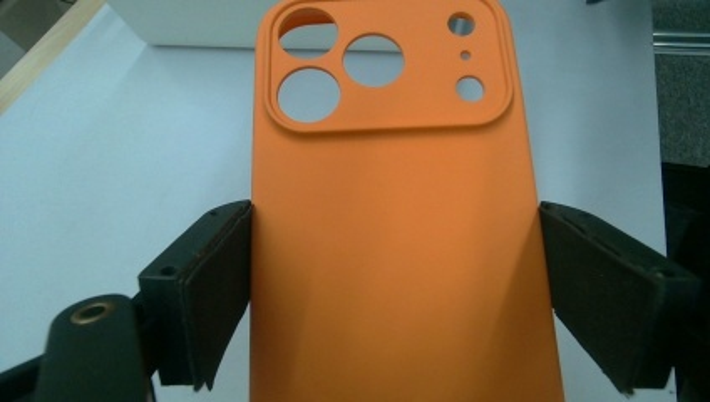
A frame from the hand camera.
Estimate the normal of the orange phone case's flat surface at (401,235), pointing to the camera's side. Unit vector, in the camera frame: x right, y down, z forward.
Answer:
[-0.01, -0.19, -0.98]
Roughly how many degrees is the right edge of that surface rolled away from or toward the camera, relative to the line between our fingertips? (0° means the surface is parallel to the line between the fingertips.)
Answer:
1 deg toward the camera
